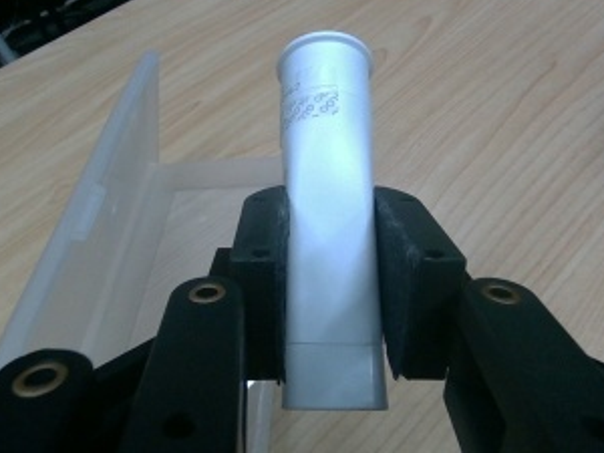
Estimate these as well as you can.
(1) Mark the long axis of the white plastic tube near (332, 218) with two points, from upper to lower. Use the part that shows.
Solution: (327, 31) and (336, 407)
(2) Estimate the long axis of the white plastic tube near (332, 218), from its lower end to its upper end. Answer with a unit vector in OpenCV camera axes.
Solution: (0.00, -0.96, 0.26)
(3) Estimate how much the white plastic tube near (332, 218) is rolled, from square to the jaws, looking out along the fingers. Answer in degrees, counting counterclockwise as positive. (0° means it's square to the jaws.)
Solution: 0
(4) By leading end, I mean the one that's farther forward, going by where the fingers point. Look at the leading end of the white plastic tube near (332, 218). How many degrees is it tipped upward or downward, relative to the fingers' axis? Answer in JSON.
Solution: {"direction": "up", "degrees": 55}
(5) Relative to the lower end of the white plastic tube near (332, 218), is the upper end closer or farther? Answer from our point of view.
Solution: Farther.
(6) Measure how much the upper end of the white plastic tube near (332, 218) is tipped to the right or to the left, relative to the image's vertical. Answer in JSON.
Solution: {"direction": "left", "degrees": 1}
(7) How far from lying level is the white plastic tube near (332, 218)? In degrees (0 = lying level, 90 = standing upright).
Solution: 21 degrees.
